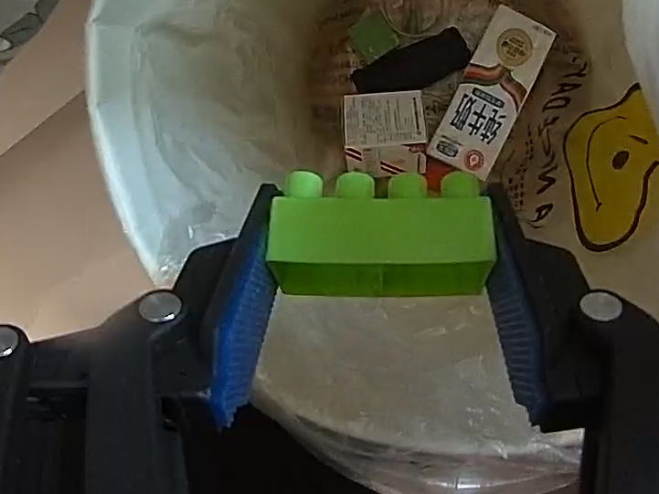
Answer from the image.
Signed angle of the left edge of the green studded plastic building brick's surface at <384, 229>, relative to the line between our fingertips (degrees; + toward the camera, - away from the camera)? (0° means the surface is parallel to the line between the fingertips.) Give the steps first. Normal (right, down, forward): x=-0.07, y=-0.37, z=-0.93
Line between the fingertips: x=1.00, y=0.02, z=-0.08
Result: 0
